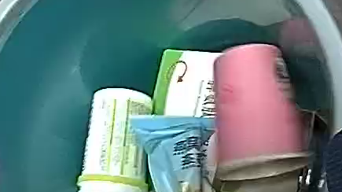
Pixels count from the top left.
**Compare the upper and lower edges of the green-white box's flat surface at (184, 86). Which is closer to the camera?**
the lower edge

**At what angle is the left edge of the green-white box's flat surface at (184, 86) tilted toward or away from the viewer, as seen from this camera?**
32° away from the viewer

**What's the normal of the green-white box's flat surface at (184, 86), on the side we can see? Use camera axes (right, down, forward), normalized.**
[-0.52, -0.29, -0.80]

